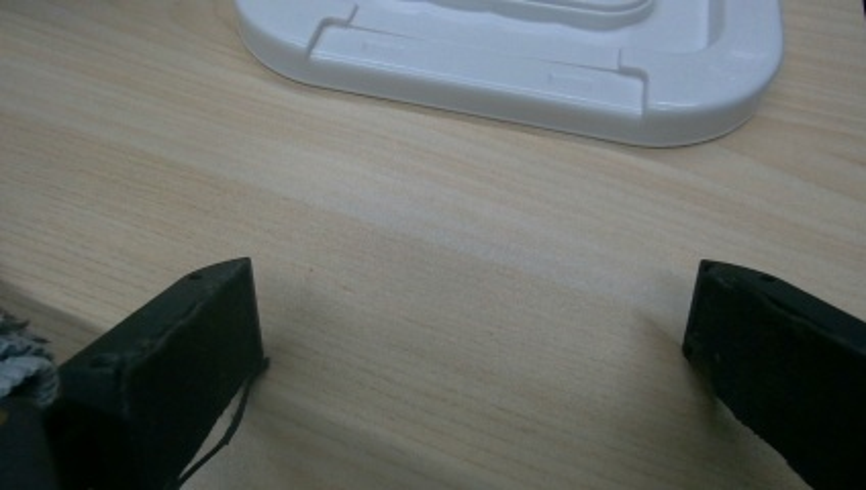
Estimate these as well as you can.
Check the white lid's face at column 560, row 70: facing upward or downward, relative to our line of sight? Upward.
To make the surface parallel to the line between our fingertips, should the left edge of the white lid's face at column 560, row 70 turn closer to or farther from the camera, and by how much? Turn it 2° closer to the camera.
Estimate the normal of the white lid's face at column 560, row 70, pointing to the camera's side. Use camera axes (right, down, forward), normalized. [-0.02, -0.43, -0.90]
